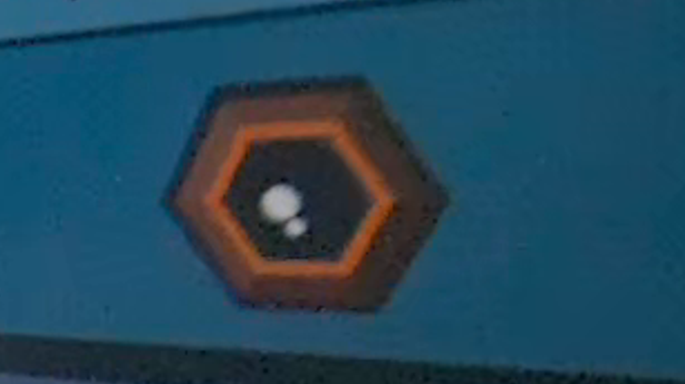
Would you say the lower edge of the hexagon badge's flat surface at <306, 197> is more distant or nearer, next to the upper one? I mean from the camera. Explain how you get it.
Normal (right, down, forward): [-0.59, 0.49, -0.64]
Result: more distant
